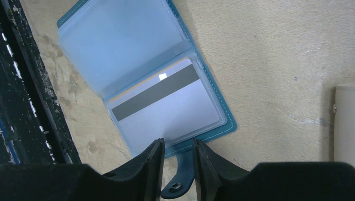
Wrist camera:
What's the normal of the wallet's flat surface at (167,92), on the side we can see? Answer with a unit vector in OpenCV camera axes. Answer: (-0.26, 0.24, -0.93)
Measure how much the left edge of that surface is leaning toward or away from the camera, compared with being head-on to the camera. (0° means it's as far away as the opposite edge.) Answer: 19 degrees away
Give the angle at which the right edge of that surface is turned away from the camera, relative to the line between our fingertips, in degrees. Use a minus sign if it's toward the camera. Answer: -15
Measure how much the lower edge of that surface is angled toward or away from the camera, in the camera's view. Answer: 12 degrees away
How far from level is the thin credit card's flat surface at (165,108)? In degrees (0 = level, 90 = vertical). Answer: 2 degrees
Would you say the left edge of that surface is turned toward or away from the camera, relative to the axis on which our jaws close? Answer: away
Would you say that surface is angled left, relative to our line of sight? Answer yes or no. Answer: yes
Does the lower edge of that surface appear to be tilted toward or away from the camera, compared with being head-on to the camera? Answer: away
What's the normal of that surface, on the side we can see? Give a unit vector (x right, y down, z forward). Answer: (-0.27, 0.22, -0.94)
